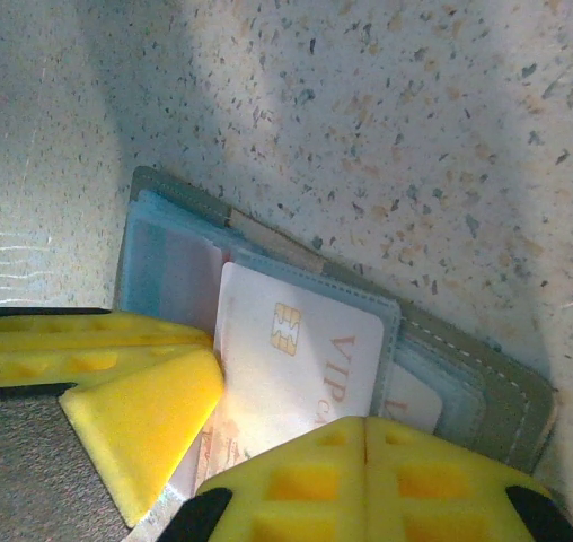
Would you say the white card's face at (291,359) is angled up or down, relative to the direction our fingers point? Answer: up
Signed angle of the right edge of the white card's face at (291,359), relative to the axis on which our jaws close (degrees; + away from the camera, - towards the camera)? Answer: -35
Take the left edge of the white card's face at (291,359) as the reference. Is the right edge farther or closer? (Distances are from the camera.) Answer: closer
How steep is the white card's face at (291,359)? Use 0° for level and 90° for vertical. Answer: 5°
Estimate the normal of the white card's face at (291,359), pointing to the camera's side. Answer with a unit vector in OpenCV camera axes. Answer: (-0.71, 0.02, -0.71)
